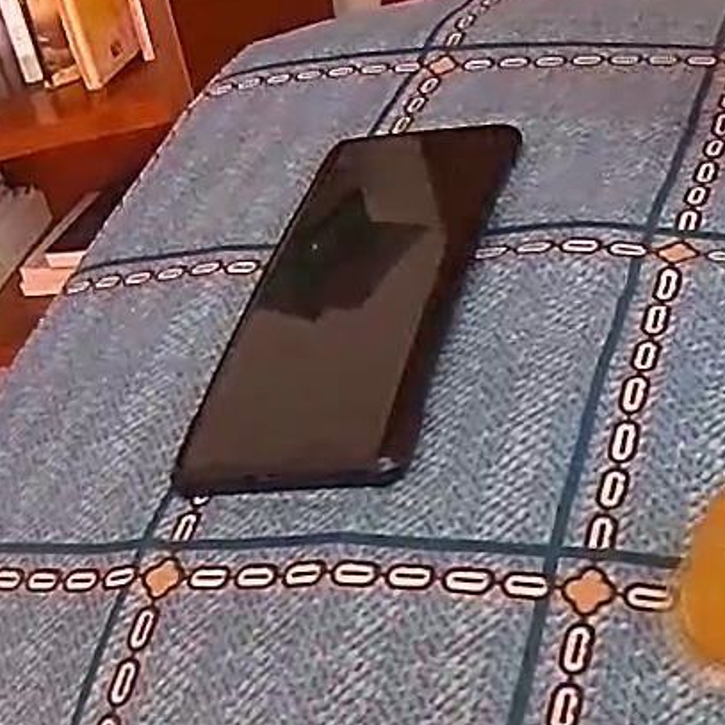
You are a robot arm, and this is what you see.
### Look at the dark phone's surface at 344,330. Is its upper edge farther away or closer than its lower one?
farther away

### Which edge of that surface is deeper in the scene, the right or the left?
left

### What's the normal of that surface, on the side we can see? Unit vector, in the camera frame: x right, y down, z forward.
(-0.28, -0.70, -0.66)

